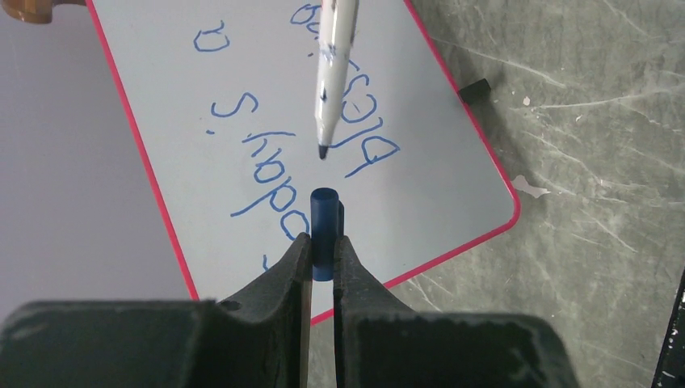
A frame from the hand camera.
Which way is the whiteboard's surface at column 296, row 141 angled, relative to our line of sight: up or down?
Up.
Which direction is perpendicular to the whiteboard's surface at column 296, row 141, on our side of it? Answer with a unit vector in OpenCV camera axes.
(0.10, -0.23, -0.97)
